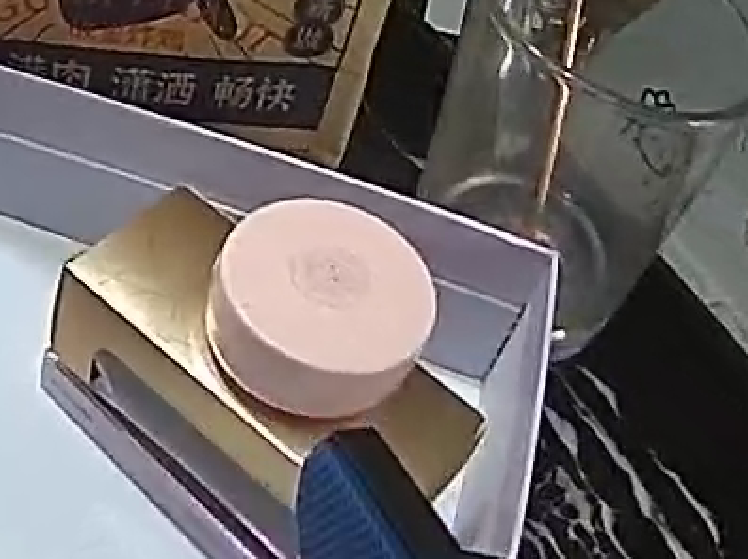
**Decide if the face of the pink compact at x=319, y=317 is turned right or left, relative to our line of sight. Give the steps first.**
Normal (right, down, forward): (0.29, -0.63, -0.72)
Result: Right.

